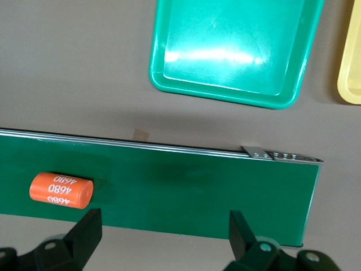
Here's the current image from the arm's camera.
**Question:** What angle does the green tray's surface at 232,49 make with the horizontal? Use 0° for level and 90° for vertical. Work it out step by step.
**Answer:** Normal (right, down, forward): [-0.07, 0.21, -0.97]
Up: [-0.07, 0.22, -0.97]
Result: 0 degrees.

